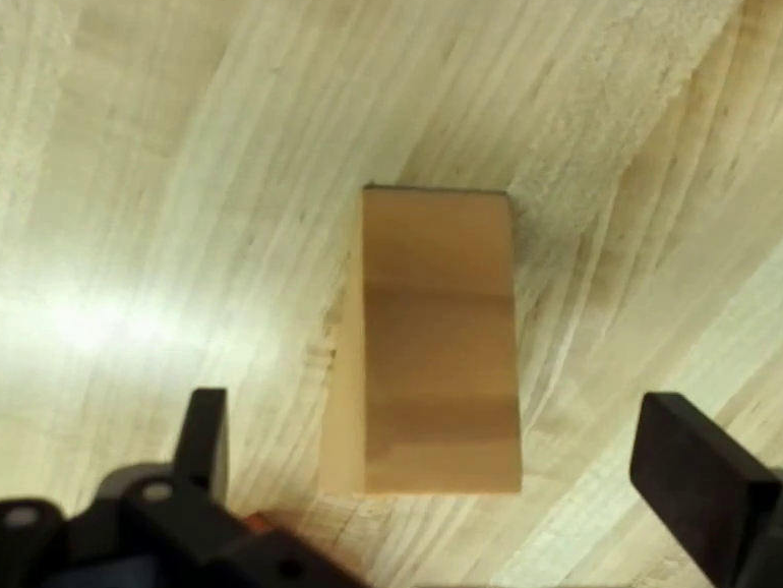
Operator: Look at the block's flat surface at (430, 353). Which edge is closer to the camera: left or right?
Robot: Left
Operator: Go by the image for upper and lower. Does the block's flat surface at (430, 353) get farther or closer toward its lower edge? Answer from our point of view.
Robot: Closer
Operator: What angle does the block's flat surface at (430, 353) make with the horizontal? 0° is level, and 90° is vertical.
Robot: 43 deg
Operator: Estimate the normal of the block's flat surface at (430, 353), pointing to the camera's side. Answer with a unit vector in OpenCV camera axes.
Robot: [0.21, -0.22, -0.95]
